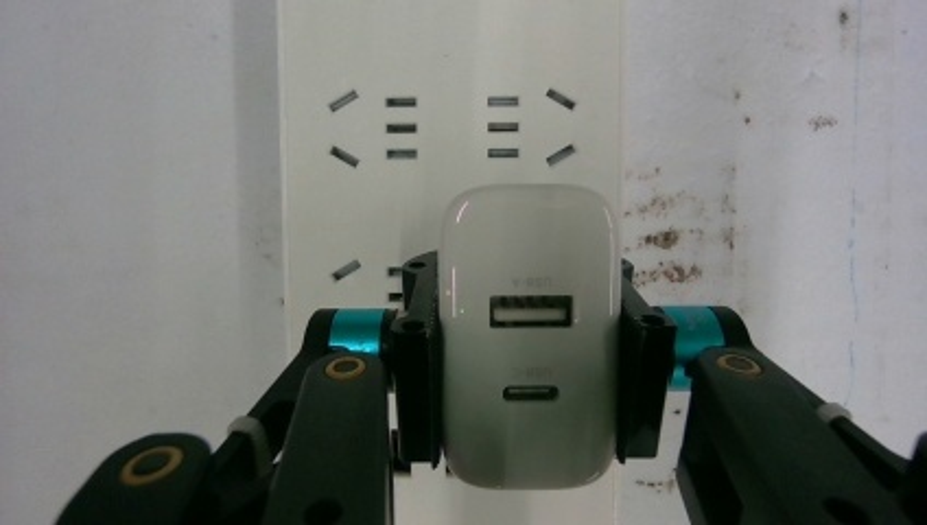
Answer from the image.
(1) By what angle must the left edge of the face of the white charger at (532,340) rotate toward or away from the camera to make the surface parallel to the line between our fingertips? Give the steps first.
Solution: Normal (right, down, forward): [-0.02, 0.08, -1.00]
Line between the fingertips: [1.00, 0.01, 0.01]
Result: Turn it 2° toward the camera
